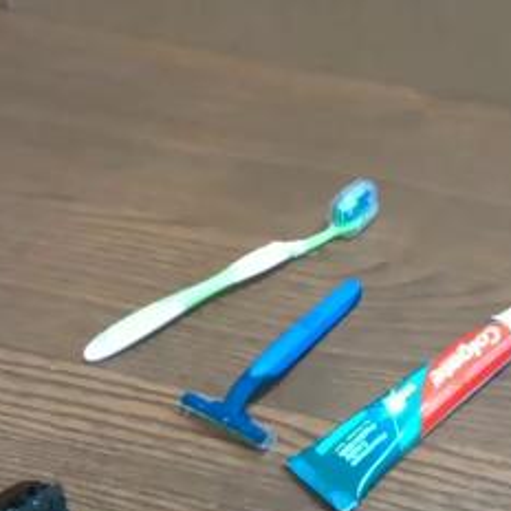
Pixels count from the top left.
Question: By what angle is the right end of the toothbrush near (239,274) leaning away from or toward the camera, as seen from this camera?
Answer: away from the camera by 31 degrees

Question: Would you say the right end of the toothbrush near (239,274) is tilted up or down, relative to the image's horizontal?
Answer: up

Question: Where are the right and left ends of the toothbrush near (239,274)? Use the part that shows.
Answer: (384,202) and (81,352)

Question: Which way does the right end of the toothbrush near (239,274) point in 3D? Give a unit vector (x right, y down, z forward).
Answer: (0.77, -0.38, 0.51)

